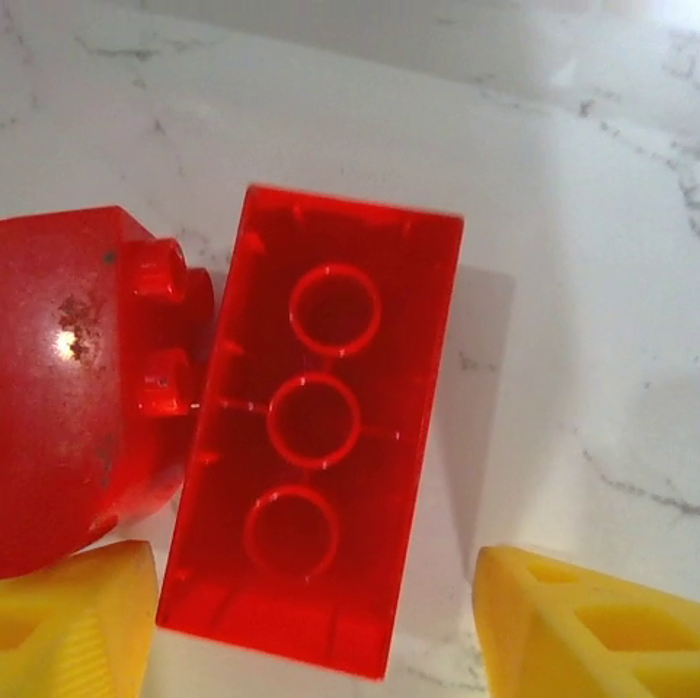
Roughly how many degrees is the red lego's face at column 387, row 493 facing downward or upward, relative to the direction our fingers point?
32° upward

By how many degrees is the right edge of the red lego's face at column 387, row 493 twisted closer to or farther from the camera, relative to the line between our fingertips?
7° closer to the camera

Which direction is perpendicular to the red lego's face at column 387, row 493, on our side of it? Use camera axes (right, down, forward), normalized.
x=-0.06, y=-0.13, z=-0.99

